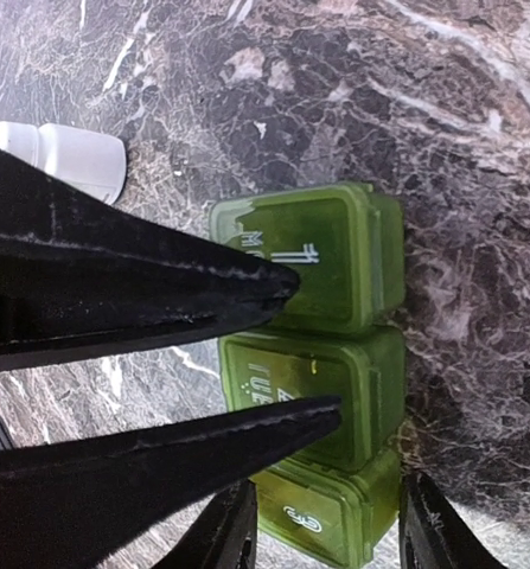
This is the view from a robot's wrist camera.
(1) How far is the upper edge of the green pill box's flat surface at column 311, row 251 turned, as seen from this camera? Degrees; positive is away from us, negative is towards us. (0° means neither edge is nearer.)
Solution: -7
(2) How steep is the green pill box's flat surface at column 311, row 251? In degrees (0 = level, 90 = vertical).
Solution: 7 degrees
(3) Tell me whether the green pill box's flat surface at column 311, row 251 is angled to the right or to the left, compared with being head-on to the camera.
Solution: Left
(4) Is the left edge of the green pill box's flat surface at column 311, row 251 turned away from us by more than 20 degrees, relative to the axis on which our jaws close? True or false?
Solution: True
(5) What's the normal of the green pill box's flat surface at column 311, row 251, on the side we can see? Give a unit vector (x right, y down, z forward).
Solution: x=-0.66, y=0.17, z=-0.74
